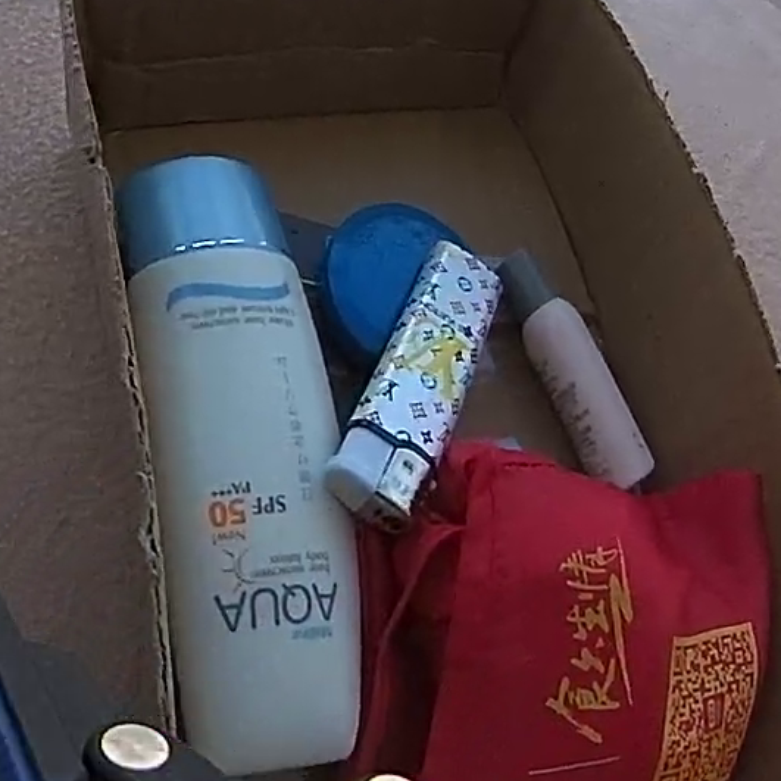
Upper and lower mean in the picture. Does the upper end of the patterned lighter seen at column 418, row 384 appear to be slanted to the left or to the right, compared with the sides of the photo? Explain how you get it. Ends: upper column 470, row 250; lower column 357, row 514
Result: To the right
